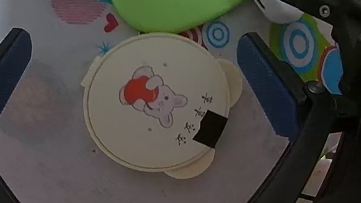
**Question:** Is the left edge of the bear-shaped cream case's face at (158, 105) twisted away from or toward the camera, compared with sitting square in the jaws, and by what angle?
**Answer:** toward by 3 degrees

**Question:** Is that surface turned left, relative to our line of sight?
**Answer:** no

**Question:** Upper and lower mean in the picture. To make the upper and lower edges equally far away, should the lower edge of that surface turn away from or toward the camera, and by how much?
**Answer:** turn it toward the camera by 2 degrees

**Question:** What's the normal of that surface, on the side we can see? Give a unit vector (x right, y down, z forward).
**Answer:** (0.26, 0.01, -0.97)

